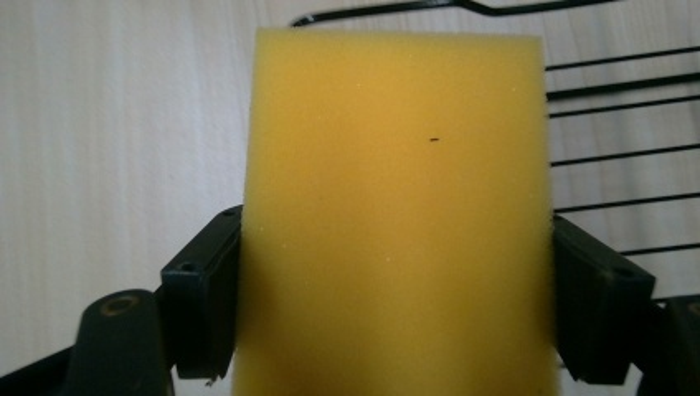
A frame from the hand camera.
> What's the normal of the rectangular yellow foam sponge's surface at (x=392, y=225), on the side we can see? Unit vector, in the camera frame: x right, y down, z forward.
[0.00, -0.10, -1.00]
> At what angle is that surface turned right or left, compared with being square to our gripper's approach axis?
Left by 1 degree
